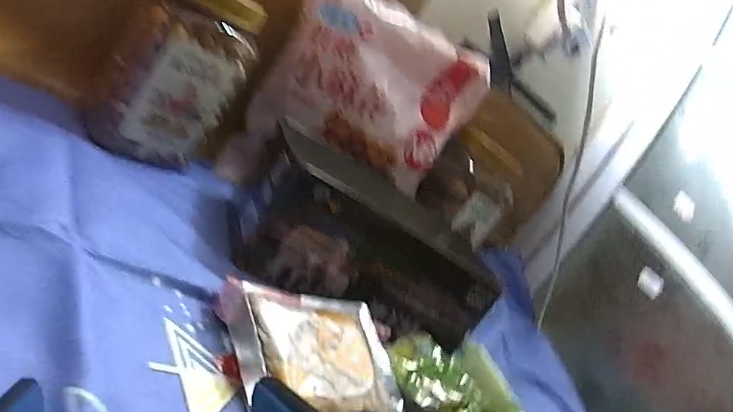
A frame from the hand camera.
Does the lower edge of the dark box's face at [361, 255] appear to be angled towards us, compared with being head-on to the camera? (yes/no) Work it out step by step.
Normal (right, down, forward): x=0.26, y=0.37, z=-0.89
Result: No.
